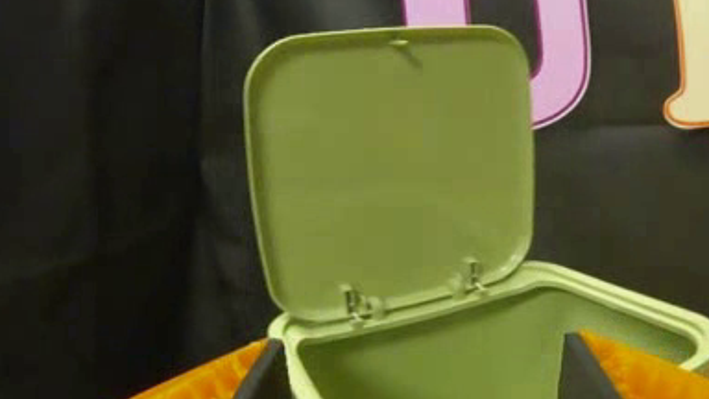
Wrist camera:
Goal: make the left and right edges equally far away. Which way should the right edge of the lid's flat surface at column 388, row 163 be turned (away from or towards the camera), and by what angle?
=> Turn it 23° towards the camera.
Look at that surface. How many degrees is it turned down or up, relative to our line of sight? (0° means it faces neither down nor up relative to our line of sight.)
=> 13° down.
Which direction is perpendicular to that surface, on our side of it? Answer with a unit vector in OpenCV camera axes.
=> x=0.33, y=0.27, z=-0.90
